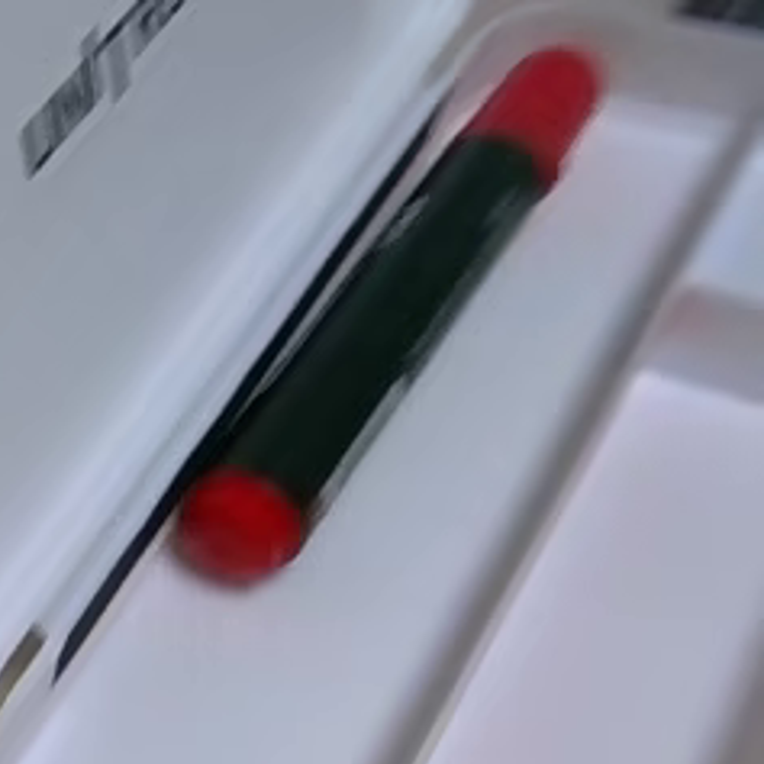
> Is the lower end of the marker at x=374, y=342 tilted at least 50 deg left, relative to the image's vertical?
no
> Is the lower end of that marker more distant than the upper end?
no
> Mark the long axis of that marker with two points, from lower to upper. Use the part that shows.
x=208, y=575 and x=581, y=52
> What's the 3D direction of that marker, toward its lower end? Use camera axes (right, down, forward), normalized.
[-0.35, 0.57, -0.74]
